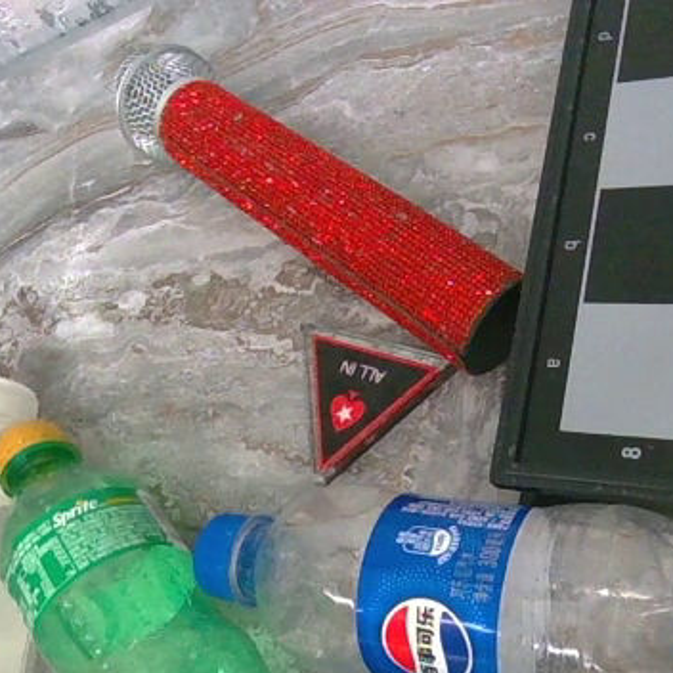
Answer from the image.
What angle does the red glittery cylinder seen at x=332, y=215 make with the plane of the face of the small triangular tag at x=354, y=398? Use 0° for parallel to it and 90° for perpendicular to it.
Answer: 2 degrees.
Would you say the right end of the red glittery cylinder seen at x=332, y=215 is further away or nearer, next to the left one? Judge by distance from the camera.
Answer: Nearer.
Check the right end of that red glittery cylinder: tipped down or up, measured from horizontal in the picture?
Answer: Down.
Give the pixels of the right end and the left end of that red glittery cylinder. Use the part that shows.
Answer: x=517, y=340 and x=120, y=72
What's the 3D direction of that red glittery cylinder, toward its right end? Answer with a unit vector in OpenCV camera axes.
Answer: [0.64, 0.50, -0.58]
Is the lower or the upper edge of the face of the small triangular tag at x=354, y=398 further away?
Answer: The upper edge.
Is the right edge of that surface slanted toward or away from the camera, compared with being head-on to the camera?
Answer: Toward the camera.
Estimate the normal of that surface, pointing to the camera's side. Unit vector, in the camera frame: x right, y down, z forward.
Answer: [-0.44, -0.41, -0.80]
